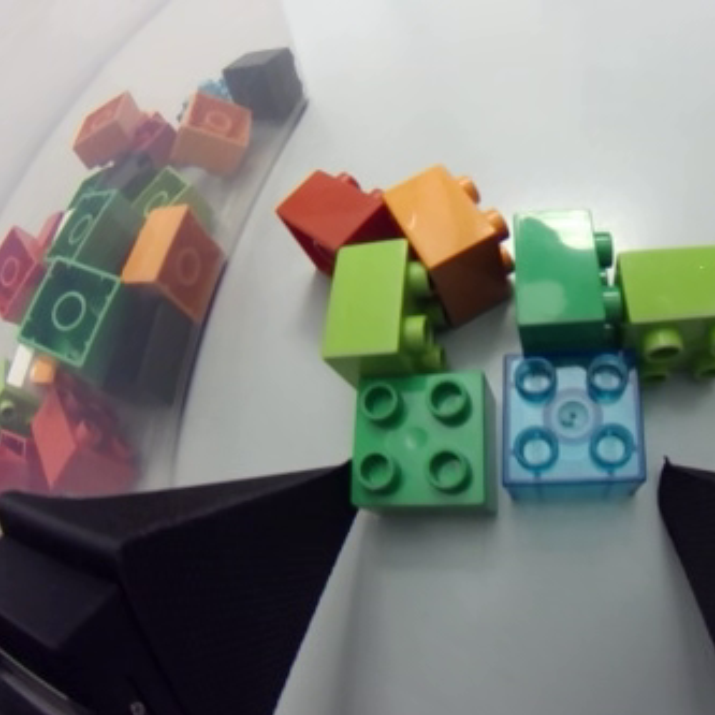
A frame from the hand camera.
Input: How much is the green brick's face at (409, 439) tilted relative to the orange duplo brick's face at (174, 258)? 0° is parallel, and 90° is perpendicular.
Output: 85 degrees
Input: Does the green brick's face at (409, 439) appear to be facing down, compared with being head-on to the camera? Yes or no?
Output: no
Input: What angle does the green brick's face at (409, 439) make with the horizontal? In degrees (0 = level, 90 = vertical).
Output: 1 degree
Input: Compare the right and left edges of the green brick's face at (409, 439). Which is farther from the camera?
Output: left
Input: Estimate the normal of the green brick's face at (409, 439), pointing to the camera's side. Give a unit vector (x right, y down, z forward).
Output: (-0.37, -0.39, -0.84)
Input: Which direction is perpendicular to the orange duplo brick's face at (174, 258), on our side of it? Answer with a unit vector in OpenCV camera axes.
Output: (0.94, 0.05, -0.34)
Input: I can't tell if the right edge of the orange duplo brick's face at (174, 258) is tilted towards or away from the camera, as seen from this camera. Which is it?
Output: away
